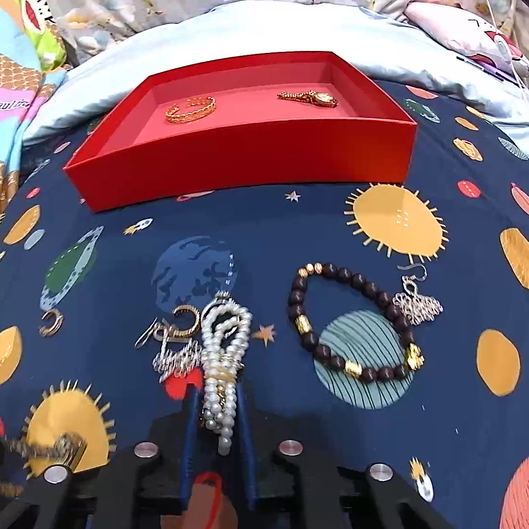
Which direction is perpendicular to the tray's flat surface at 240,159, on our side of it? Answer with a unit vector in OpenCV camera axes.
(0.01, 0.81, -0.58)
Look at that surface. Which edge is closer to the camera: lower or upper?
Upper
